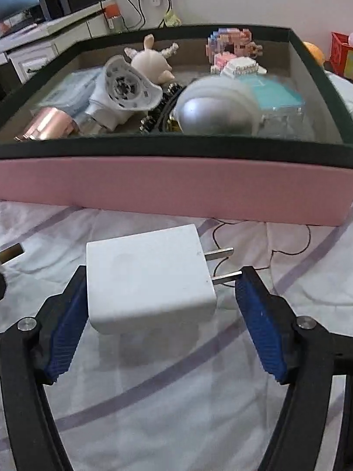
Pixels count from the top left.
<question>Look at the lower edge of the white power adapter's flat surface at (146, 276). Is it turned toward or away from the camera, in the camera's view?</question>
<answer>Toward the camera</answer>
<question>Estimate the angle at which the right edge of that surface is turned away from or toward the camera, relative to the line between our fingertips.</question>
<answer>4° toward the camera</answer>
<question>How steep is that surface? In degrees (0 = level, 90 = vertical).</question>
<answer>6°</answer>
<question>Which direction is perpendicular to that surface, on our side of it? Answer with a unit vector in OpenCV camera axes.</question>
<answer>x=-0.03, y=-0.57, z=-0.82</answer>
